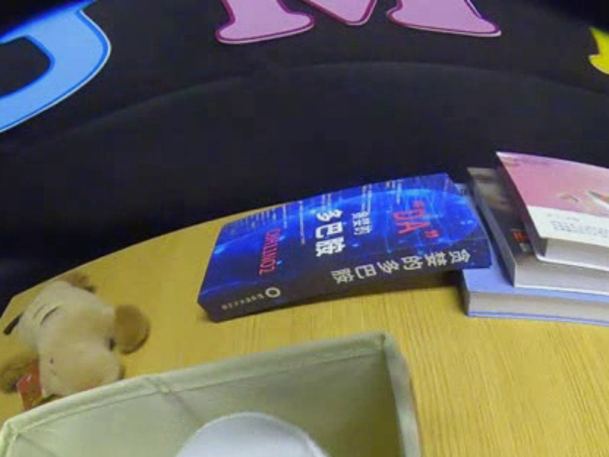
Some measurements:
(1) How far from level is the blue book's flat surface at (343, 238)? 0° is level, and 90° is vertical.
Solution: 8°
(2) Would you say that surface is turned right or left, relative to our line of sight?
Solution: left
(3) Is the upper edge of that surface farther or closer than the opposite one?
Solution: farther
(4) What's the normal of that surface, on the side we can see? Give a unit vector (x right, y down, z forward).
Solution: [-0.39, -0.78, -0.49]
